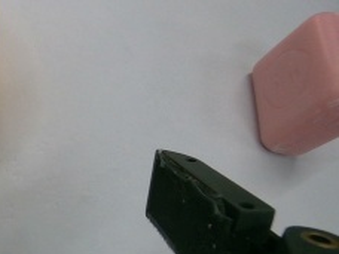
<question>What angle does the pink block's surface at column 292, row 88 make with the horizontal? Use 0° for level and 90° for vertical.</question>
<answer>89 deg</answer>
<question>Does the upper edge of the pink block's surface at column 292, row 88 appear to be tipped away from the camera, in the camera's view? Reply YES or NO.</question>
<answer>YES</answer>
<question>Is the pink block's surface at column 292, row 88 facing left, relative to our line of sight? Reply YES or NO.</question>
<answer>YES</answer>
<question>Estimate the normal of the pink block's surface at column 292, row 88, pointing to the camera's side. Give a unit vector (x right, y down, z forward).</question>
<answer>(-0.87, -0.31, -0.39)</answer>
